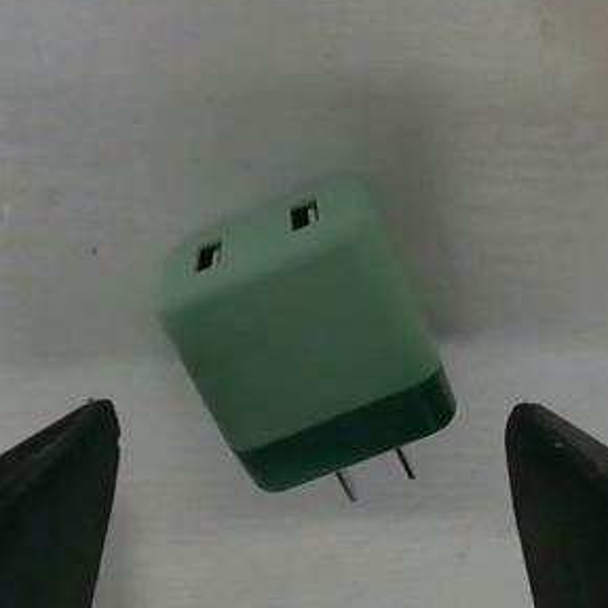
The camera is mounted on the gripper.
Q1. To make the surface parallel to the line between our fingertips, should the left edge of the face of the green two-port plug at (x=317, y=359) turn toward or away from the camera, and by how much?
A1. turn it 4° away from the camera

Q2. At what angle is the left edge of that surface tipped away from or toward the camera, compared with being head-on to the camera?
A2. 4° toward the camera

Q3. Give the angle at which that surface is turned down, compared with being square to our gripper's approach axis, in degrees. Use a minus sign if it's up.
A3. -23

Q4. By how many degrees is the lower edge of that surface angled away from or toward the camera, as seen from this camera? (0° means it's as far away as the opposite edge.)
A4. 29° away from the camera

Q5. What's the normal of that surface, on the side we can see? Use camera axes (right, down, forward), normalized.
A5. [0.05, 0.43, -0.90]

